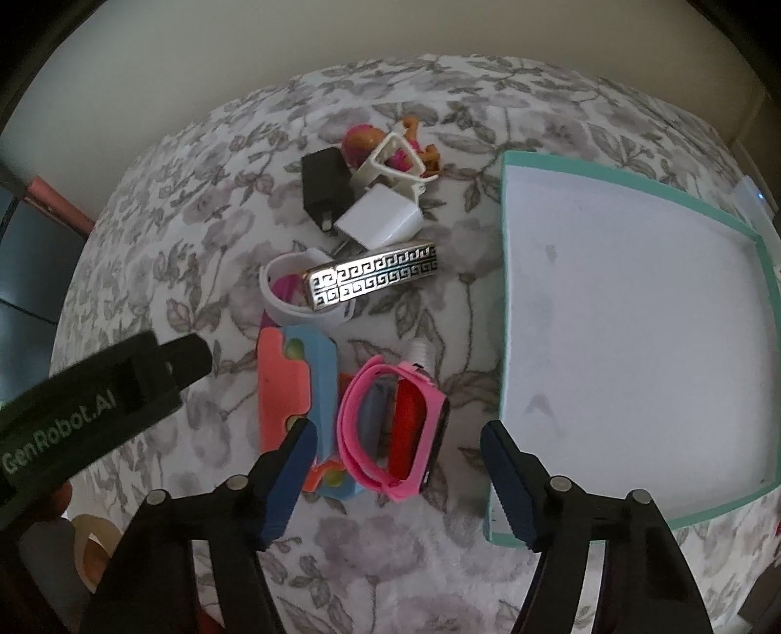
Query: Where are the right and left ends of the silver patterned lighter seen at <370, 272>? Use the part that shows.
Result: <437, 251> and <304, 295>
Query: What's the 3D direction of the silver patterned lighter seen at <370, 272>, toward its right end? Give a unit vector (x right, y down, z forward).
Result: (0.86, -0.34, 0.38)
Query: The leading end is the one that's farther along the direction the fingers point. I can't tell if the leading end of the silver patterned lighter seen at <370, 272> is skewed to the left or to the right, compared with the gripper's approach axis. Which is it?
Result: Right.
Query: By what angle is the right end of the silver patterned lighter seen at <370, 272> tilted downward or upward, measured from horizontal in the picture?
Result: Up by 18 degrees.
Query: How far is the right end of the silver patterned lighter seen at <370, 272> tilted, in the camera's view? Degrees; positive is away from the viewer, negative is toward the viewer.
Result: 23
